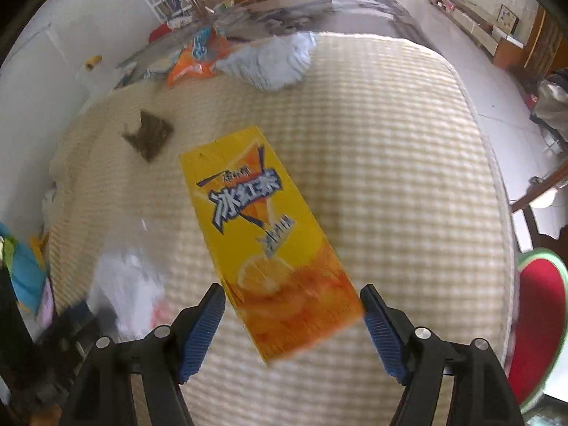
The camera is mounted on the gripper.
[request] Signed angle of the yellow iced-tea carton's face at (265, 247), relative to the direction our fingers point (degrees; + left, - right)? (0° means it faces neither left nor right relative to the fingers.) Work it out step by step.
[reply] Normal (right, down, forward): x=0.06, y=-0.46, z=-0.89
Fingers: x=0.03, y=-0.18, z=0.98
Result: -6
